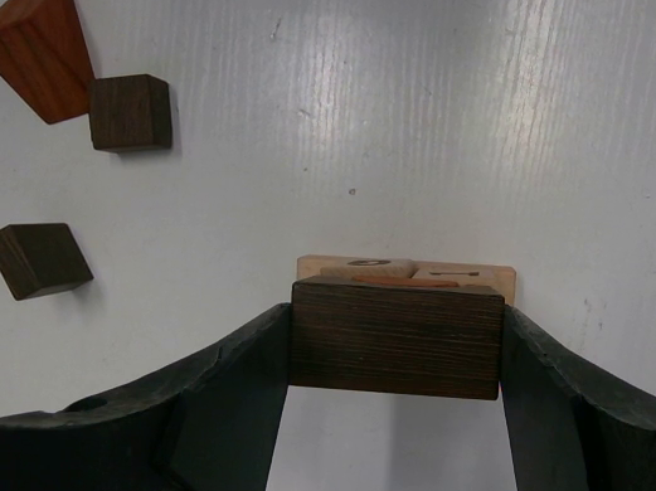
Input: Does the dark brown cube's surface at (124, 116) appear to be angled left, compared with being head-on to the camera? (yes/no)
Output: yes
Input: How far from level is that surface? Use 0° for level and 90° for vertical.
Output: 2°
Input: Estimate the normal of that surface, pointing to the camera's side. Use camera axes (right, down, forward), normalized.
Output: x=-0.25, y=0.08, z=-0.96
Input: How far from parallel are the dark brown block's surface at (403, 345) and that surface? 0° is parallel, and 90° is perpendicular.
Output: 4°
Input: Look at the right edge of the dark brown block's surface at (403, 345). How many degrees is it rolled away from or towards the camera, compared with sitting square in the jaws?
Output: 4° towards the camera
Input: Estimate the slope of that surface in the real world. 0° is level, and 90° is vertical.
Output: 5°
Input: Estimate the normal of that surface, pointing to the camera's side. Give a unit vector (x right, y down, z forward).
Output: x=-0.25, y=0.00, z=-0.97
